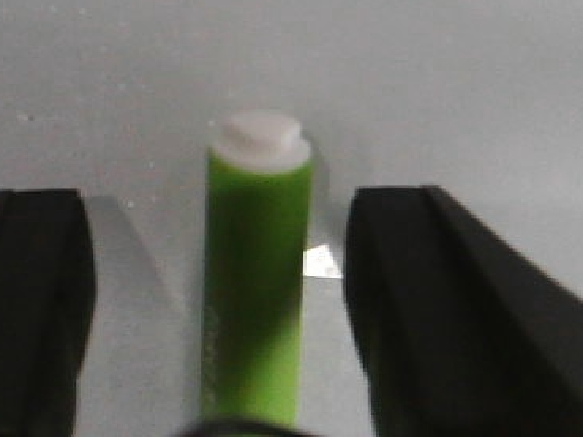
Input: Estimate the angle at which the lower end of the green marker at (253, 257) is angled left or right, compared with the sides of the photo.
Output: 0°
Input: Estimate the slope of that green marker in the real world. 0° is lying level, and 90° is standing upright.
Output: 1°
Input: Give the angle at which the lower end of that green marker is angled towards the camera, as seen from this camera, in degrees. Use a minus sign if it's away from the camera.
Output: -27
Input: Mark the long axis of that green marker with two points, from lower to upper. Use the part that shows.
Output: (253, 422) and (253, 111)
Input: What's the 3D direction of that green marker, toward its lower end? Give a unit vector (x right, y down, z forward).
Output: (-0.02, 0.92, 0.40)
